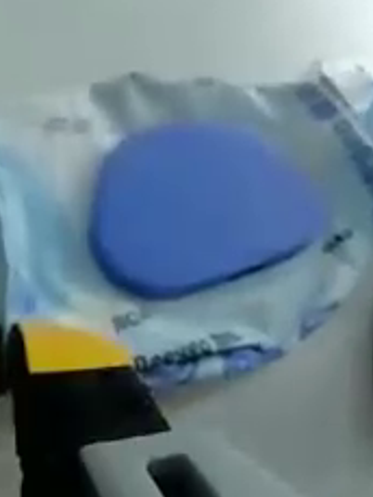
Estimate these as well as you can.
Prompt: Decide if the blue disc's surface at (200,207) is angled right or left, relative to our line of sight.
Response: right

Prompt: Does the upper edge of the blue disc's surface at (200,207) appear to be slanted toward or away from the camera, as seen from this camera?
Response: away from the camera

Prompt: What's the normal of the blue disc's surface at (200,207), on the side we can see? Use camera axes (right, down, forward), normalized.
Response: [0.41, -0.35, -0.84]

